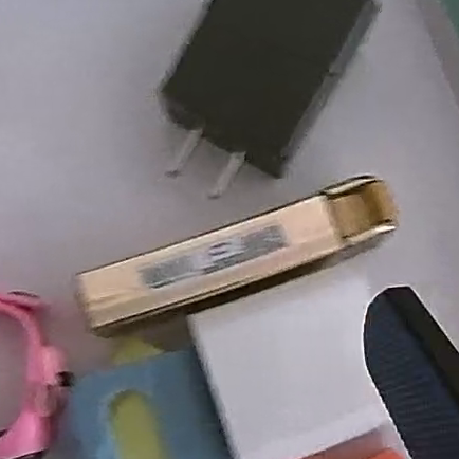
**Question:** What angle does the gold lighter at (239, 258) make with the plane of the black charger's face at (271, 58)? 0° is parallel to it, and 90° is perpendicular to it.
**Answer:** 6°

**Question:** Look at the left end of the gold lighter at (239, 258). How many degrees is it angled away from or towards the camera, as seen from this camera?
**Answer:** 7° towards

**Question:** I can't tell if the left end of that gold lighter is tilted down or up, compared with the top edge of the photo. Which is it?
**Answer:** Down

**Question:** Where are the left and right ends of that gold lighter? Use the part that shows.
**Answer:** (80, 307) and (395, 201)

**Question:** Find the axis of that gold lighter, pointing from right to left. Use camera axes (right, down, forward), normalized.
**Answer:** x=-0.94, y=0.31, z=-0.12

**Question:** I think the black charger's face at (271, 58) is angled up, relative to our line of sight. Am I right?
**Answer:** Yes

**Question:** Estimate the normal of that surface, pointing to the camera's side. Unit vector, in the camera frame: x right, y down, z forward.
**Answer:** x=-0.01, y=-0.08, z=-1.00

